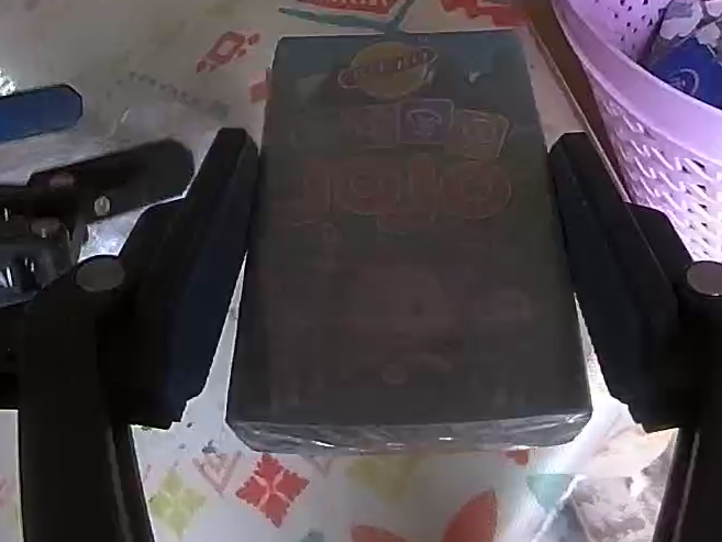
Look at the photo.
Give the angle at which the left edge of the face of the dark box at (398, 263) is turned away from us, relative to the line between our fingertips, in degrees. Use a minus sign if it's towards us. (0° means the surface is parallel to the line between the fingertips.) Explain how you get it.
Normal (right, down, forward): x=-0.10, y=-0.46, z=-0.88
Line between the fingertips: x=1.00, y=0.01, z=-0.05
Result: 3

